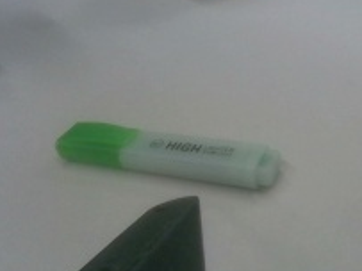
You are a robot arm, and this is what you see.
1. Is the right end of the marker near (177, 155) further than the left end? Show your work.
Ends: right (278, 170); left (57, 138)
Axis, left to right (right, down, forward): (0.88, 0.11, -0.45)
Result: no
